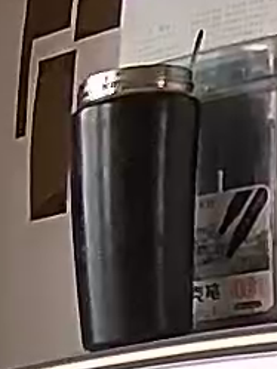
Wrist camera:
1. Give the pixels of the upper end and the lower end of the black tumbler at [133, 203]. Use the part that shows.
[138, 65] and [136, 343]
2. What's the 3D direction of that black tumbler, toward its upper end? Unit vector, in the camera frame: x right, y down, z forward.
[-0.06, -0.99, 0.13]
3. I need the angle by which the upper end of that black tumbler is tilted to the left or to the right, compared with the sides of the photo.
0°
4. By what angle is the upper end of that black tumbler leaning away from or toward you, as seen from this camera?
Away by 6°
